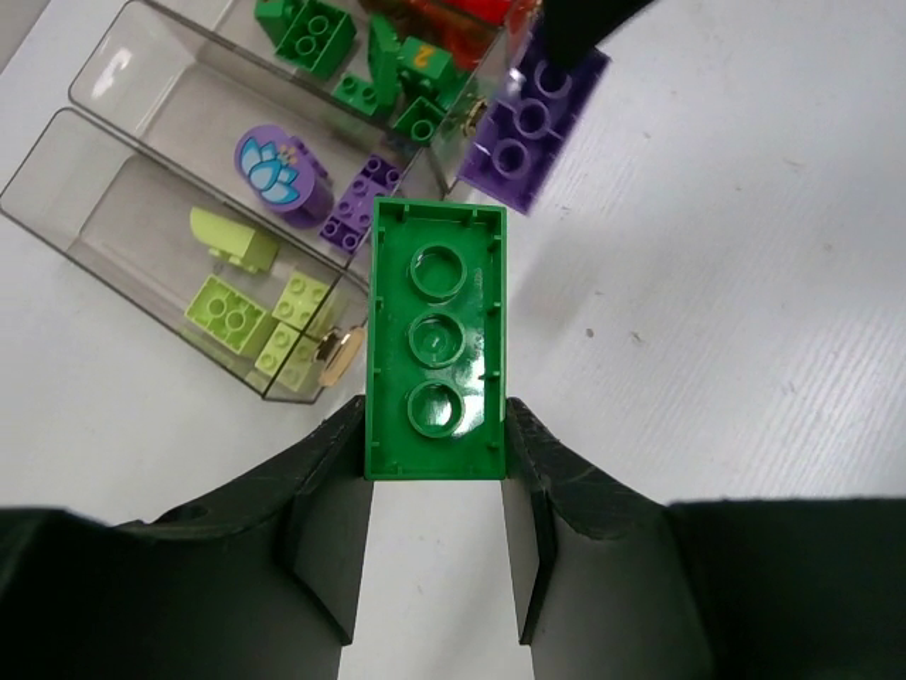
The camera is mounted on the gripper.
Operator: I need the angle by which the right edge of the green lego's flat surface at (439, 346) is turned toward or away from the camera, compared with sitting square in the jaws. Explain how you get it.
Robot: Normal (right, down, forward): [0.19, -0.17, -0.97]
Line between the fingertips: [1.00, -0.01, -0.01]
Result: Away by 12 degrees
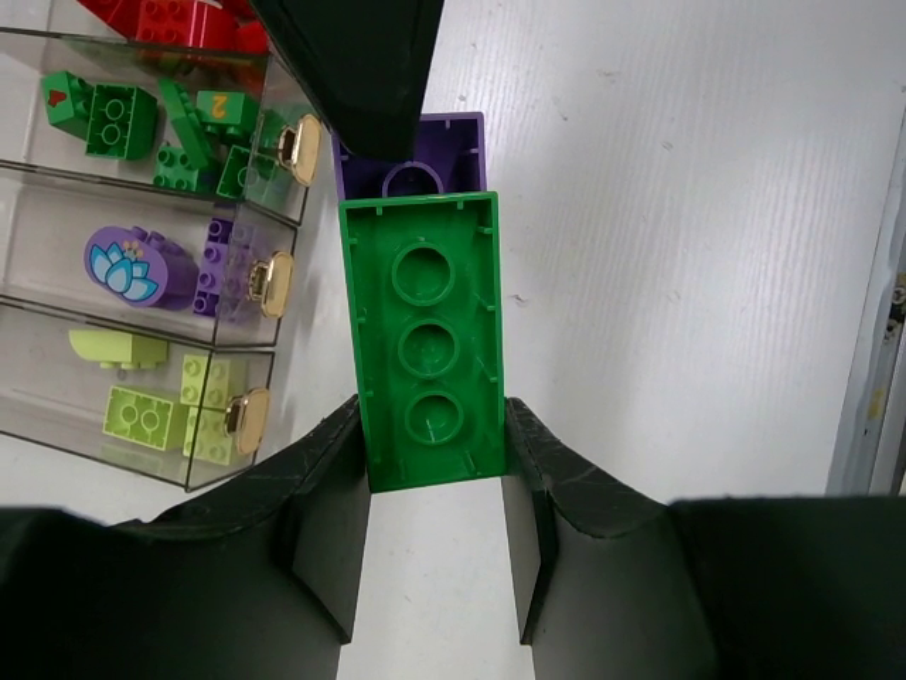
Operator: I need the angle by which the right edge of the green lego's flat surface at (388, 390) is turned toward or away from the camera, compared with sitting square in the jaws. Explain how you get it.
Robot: Normal (right, down, forward): [0.16, 0.10, -0.98]
Line between the fingertips: [1.00, -0.01, -0.01]
Result: Away by 10 degrees
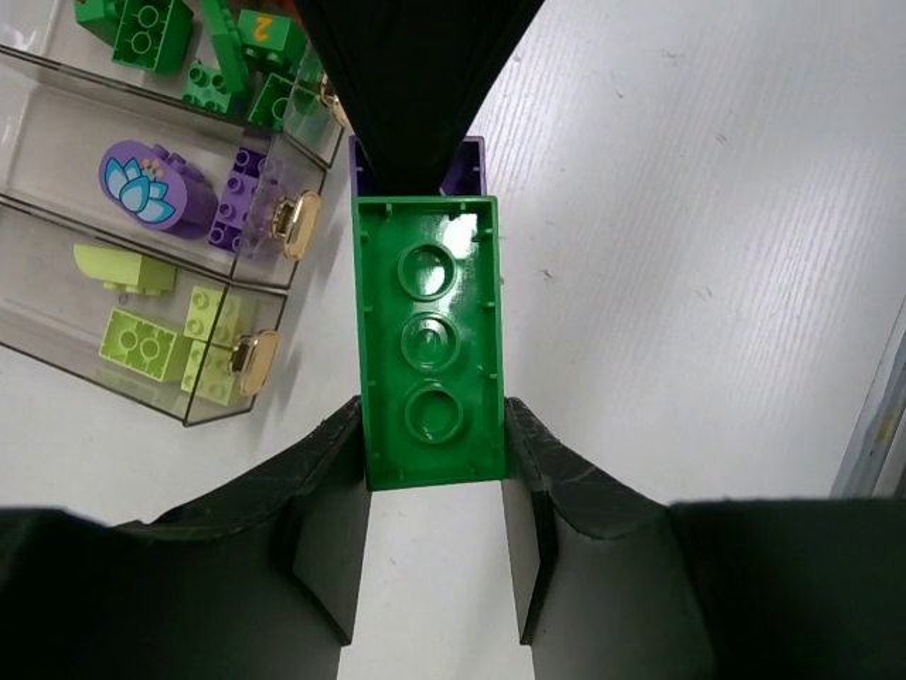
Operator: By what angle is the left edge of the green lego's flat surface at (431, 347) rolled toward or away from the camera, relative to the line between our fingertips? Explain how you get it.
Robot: Normal (right, down, forward): [0.14, -0.08, -0.99]
Line between the fingertips: [1.00, -0.01, -0.01]
Result: Toward by 9 degrees
